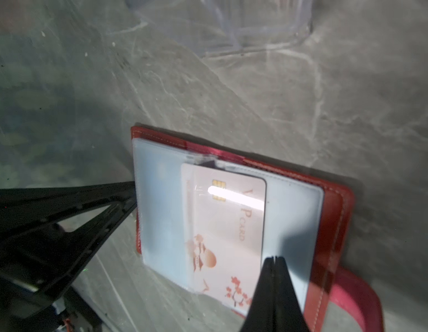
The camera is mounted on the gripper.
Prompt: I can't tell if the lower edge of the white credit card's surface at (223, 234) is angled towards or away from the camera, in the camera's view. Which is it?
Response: Away from the camera

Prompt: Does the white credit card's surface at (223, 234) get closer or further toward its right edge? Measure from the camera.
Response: Closer

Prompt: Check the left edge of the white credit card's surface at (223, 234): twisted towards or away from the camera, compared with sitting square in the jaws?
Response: Away from the camera

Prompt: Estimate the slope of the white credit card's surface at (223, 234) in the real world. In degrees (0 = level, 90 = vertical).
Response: 4°

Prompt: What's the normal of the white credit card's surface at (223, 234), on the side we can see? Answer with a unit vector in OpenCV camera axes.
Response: x=-0.62, y=0.20, z=-0.76

